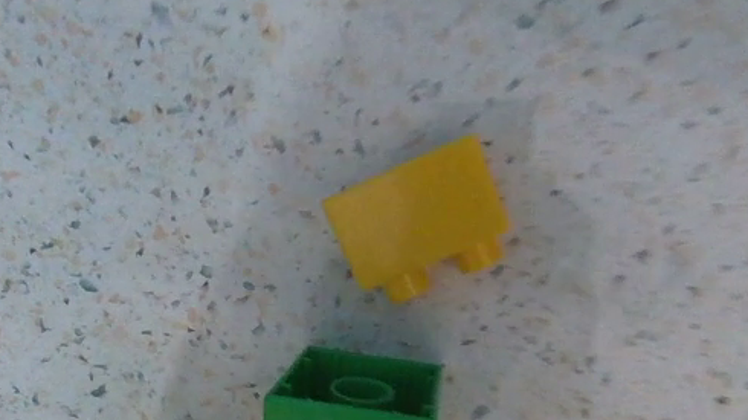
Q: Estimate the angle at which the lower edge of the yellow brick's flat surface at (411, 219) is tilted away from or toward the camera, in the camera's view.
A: Away by 5 deg
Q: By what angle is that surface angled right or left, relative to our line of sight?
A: Left by 5 deg
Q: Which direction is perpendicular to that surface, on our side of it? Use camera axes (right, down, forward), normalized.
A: (-0.14, 0.07, -0.99)
